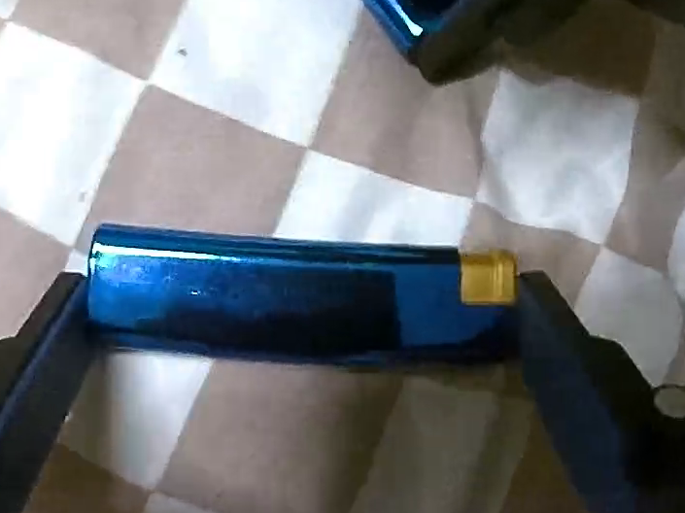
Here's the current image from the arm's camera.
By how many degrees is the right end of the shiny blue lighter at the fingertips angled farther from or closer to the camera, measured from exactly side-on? 6° farther
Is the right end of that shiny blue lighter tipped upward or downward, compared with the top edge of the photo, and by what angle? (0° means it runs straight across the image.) 3° down
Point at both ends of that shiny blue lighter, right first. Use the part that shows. (x=517, y=308) and (x=86, y=284)
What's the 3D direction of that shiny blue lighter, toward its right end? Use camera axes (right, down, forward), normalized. [0.99, 0.06, 0.15]
